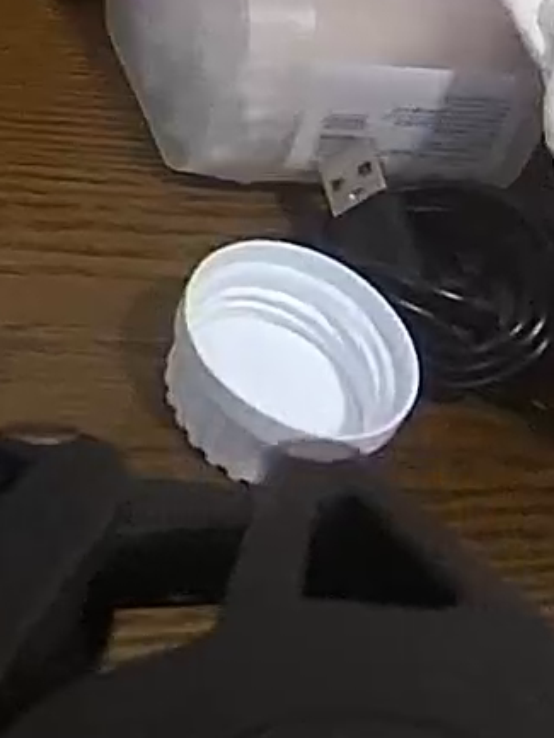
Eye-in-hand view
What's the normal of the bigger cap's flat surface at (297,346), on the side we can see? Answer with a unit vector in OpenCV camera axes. x=0.36, y=-0.63, z=-0.69
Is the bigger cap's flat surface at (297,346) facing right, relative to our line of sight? Yes.
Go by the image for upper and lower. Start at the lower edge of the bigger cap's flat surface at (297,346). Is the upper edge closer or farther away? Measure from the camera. Farther away.
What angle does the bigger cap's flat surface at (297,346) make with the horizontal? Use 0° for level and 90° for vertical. 4 degrees.
